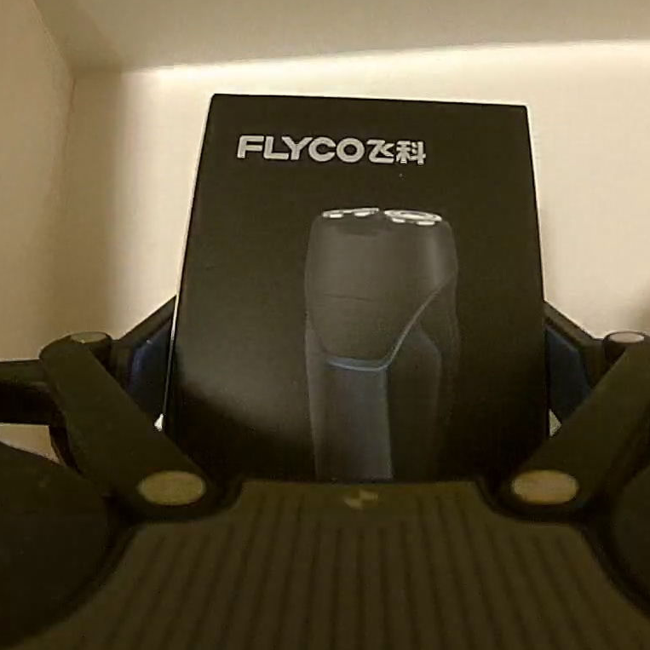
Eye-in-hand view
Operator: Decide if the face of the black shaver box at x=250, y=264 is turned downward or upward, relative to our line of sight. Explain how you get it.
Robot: Normal (right, down, forward): x=-0.04, y=-0.21, z=-0.98
Result: Up
